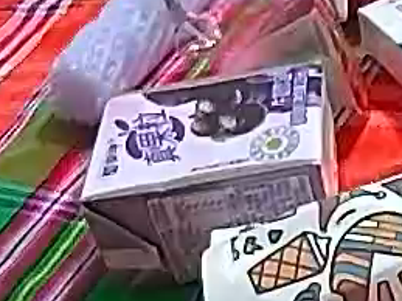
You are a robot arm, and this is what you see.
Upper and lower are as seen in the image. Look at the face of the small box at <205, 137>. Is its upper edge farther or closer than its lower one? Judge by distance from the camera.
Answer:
farther
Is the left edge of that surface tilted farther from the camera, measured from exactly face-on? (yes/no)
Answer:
yes
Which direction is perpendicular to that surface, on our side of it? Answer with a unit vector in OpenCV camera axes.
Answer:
x=-0.29, y=-0.74, z=-0.60
